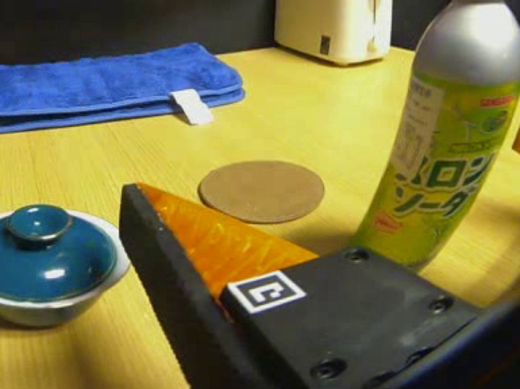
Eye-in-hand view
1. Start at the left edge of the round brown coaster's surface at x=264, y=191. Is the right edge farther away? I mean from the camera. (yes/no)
yes
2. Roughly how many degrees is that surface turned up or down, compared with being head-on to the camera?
up by 58 degrees
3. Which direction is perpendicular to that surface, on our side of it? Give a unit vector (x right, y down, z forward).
[0.12, -0.83, -0.54]
